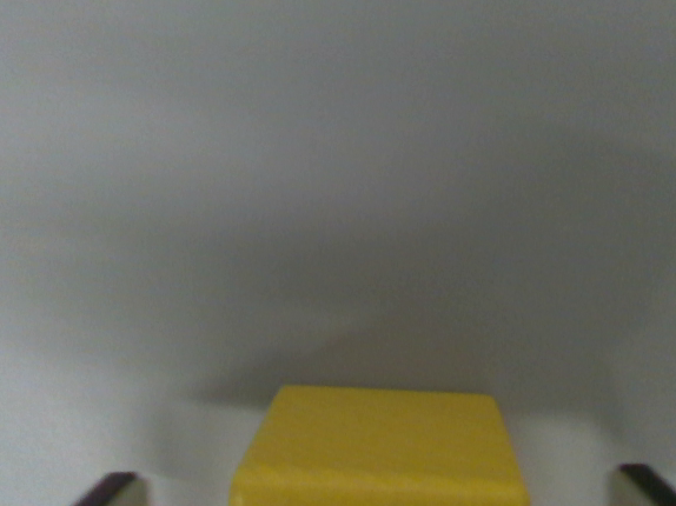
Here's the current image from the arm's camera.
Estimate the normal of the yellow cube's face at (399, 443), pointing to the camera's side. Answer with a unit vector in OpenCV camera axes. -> (0.04, -0.99, -0.16)
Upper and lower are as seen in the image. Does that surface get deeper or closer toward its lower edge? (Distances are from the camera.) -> closer
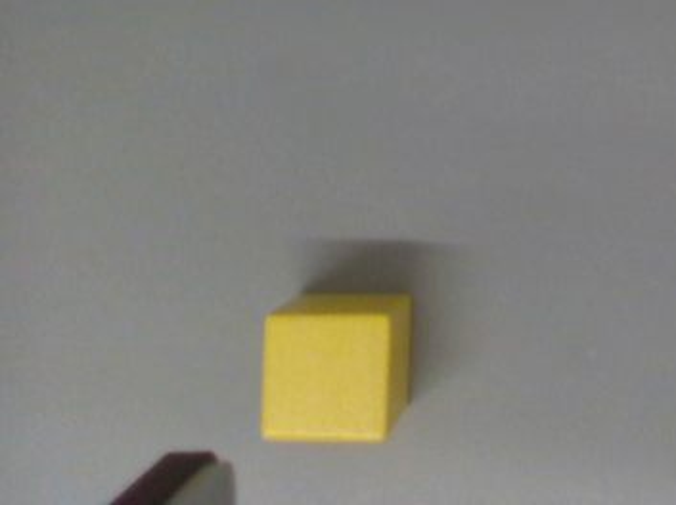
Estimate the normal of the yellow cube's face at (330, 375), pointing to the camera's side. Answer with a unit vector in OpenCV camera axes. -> (-0.13, 0.07, -0.99)
